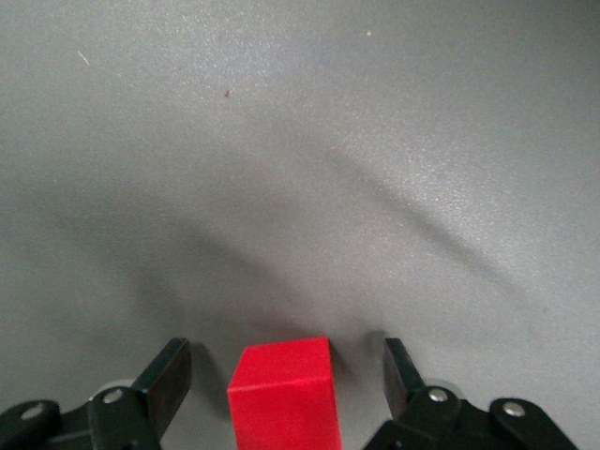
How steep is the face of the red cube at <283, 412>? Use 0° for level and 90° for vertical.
1 degree
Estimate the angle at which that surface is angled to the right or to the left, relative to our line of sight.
3 degrees to the left
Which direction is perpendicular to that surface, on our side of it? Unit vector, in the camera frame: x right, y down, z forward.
x=-0.01, y=0.06, z=-1.00
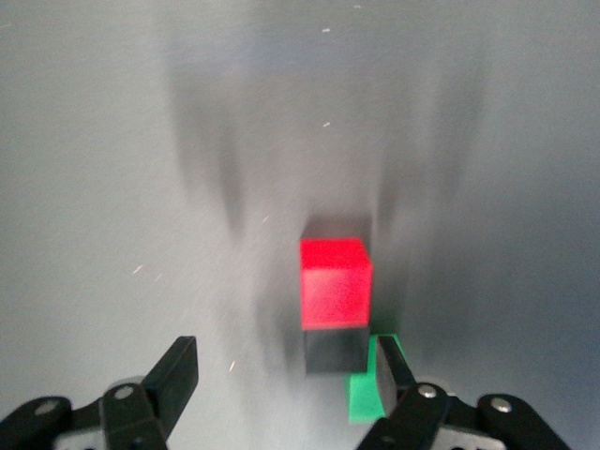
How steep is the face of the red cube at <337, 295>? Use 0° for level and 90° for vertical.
2 degrees
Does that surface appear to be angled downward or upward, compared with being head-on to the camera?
downward
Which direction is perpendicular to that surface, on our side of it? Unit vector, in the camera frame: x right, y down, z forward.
x=0.00, y=0.34, z=-0.94
